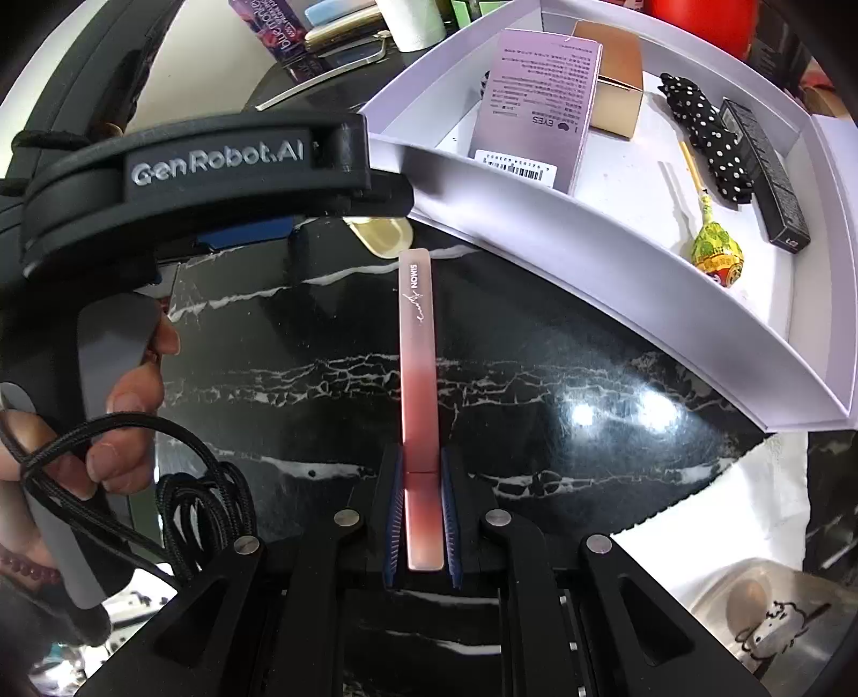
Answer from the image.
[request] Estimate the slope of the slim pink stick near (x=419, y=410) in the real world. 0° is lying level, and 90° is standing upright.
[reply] 2°
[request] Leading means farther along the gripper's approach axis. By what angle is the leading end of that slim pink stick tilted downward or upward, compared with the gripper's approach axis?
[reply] Upward by 62°
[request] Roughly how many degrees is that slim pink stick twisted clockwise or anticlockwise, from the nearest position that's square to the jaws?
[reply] Anticlockwise by 2°
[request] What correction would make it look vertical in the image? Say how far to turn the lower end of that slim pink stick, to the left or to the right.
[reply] Turn it to the left by 2°
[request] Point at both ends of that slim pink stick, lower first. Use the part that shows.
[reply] (x=425, y=571) and (x=414, y=249)
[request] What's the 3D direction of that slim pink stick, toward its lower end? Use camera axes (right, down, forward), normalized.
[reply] x=0.04, y=0.96, z=-0.28
